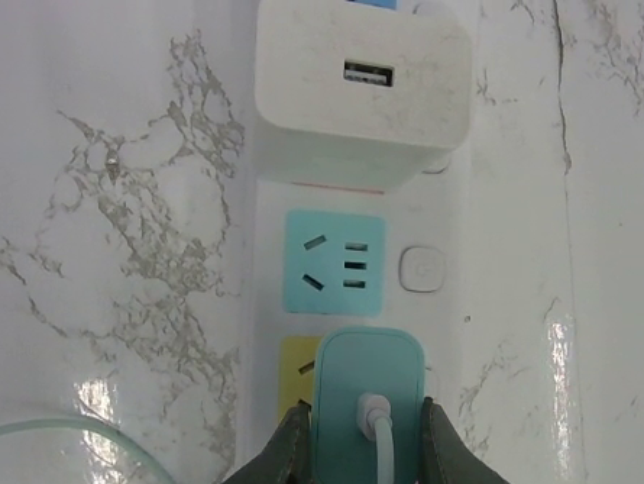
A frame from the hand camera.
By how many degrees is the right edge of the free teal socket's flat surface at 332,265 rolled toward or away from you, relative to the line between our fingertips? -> Away by 15 deg.
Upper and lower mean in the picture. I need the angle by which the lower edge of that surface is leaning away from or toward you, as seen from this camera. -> Toward by 5 deg.
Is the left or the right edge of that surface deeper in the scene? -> Right.
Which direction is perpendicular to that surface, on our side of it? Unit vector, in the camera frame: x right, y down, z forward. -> [0.16, -0.13, -0.98]
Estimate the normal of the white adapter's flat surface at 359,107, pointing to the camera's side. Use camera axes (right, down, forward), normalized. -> [0.16, -0.12, -0.98]
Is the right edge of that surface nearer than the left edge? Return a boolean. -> False
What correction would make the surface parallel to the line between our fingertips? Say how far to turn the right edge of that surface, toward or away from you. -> Turn it toward me by 15 deg.
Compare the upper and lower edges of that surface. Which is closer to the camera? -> Lower.
